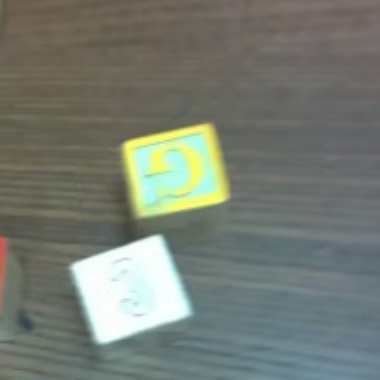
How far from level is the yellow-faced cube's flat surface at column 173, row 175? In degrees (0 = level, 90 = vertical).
1 degree.
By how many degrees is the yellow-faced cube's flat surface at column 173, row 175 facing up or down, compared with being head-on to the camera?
Up by 28 degrees.
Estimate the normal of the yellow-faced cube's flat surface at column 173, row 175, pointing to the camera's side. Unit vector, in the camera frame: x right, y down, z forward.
x=0.06, y=-0.45, z=-0.89
